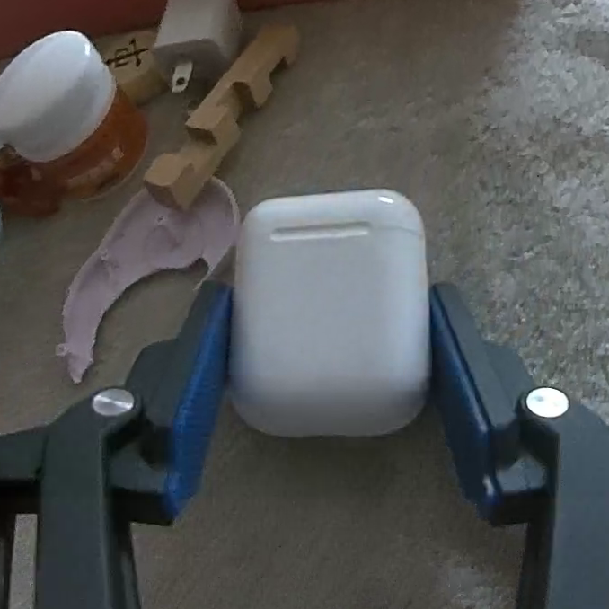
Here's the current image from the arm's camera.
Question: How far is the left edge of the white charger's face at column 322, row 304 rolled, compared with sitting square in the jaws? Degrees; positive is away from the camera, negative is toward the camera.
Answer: 11

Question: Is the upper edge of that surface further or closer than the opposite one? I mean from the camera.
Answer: further

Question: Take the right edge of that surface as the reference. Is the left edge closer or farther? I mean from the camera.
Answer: farther

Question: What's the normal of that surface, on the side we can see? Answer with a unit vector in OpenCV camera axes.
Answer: [-0.22, -0.31, -0.93]

